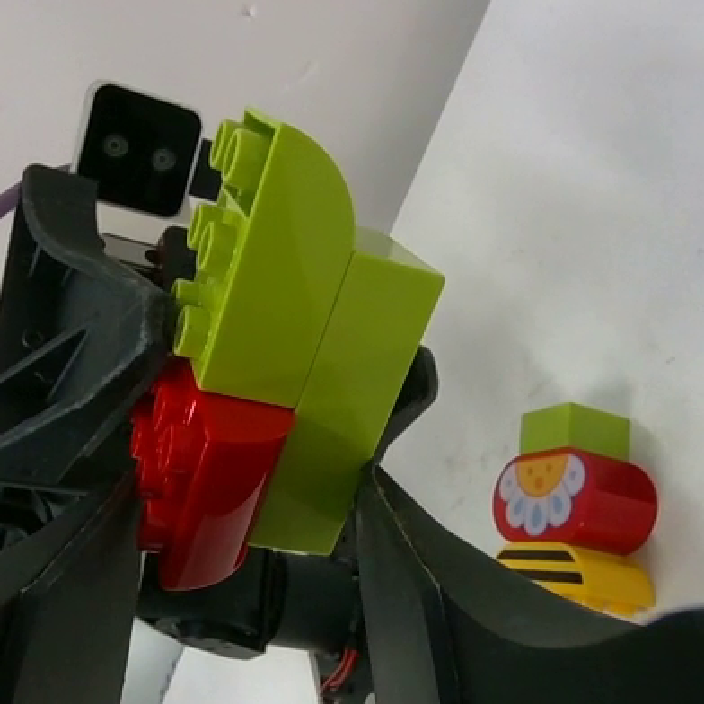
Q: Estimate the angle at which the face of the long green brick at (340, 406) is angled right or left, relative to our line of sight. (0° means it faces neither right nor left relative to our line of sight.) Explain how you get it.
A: Normal (right, down, forward): x=0.27, y=0.37, z=-0.89
Result: 17° right
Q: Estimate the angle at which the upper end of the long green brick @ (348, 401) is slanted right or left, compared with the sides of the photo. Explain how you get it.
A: Ends: upper (411, 244); lower (286, 557)
Result: 22° right
